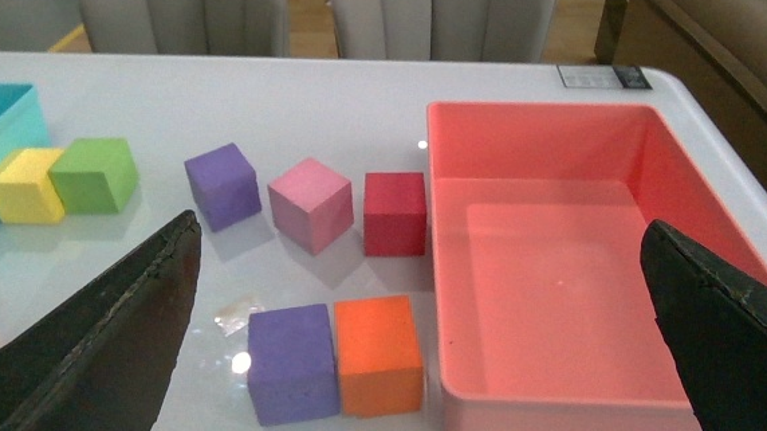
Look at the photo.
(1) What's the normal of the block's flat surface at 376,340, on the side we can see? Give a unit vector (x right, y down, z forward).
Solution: [-0.02, -0.70, -0.71]
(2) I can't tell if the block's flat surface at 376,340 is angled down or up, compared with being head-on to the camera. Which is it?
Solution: Up.
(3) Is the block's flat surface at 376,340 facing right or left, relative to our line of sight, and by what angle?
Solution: Left by 2 degrees.
